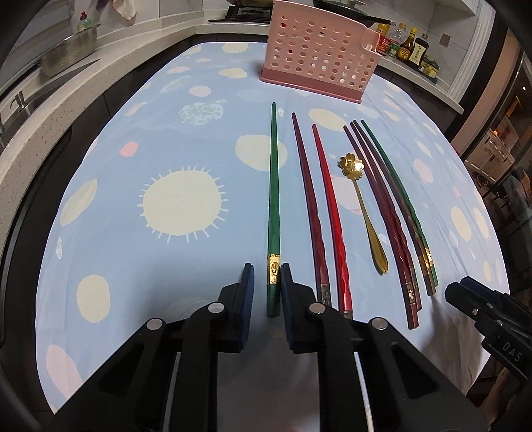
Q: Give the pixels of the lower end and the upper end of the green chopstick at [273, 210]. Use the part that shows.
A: [272, 317] and [273, 102]
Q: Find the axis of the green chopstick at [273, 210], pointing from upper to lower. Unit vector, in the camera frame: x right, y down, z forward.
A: x=-0.03, y=0.86, z=-0.51
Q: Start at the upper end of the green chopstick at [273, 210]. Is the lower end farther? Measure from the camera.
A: no
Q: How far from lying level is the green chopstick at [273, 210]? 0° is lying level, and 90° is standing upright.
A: 0°
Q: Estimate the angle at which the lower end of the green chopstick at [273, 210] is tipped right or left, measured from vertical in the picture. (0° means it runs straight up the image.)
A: 0°
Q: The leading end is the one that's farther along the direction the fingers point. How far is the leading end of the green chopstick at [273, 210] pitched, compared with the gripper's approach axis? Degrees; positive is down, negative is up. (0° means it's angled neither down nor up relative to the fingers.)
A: -44
